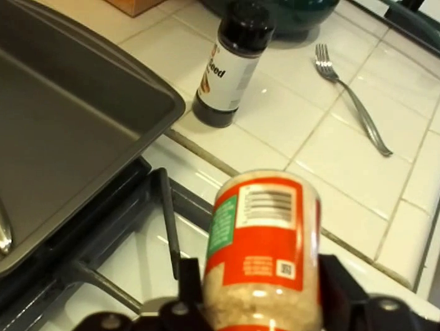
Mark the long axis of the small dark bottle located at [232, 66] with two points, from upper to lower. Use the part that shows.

[259, 2] and [207, 124]

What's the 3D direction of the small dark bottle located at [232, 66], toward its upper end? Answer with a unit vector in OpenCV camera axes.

x=0.34, y=-0.69, z=-0.63

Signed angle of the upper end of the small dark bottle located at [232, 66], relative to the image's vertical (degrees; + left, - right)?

-23

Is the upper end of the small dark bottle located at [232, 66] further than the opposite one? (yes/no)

No

